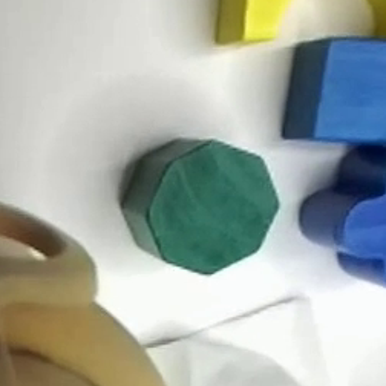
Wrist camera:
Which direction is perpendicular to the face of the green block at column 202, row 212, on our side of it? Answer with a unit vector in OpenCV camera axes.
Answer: (0.22, 0.07, -0.97)
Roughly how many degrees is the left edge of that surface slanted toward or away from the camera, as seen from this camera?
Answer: 13° toward
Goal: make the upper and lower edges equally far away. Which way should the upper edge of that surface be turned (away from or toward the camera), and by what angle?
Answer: turn it 5° away from the camera
